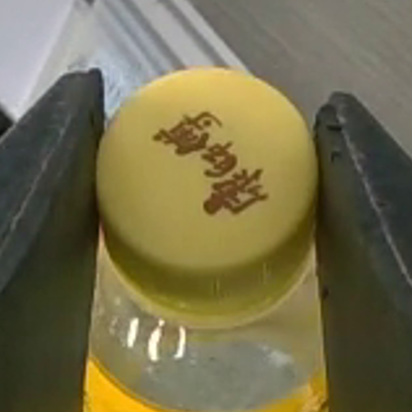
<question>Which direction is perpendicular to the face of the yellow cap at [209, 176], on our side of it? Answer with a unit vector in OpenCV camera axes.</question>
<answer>x=0.01, y=-0.33, z=-0.95</answer>
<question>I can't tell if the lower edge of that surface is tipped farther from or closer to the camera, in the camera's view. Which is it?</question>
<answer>closer to the camera</answer>
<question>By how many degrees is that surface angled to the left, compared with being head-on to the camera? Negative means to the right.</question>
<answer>-1</answer>
